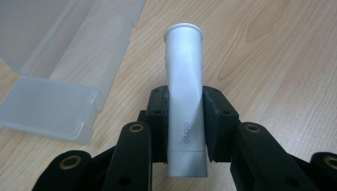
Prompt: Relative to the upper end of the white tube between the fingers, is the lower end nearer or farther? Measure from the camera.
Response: Nearer

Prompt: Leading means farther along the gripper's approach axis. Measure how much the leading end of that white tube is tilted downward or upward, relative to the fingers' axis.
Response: Upward by 55°

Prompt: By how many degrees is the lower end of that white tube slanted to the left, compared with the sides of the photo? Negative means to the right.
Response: -1

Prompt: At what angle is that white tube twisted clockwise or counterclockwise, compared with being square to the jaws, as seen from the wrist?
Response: 0°

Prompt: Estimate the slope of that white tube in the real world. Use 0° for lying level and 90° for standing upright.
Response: 10°

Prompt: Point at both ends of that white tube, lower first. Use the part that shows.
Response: (187, 176) and (183, 23)

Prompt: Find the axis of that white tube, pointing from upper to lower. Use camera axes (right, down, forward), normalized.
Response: (0.00, 0.95, -0.30)

